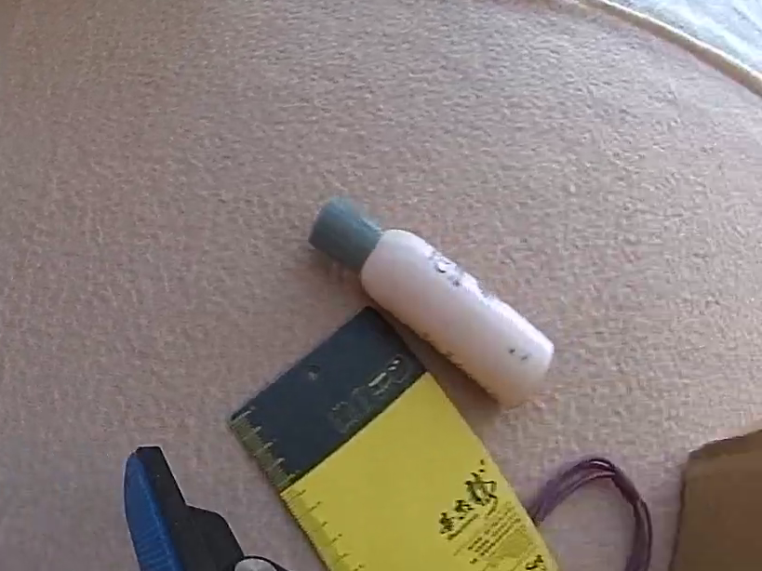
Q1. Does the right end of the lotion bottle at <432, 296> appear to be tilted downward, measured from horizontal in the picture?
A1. yes

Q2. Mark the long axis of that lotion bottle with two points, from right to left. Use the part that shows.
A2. <537, 387> and <318, 214>

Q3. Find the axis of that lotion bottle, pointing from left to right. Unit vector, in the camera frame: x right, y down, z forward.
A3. [0.82, 0.57, -0.10]

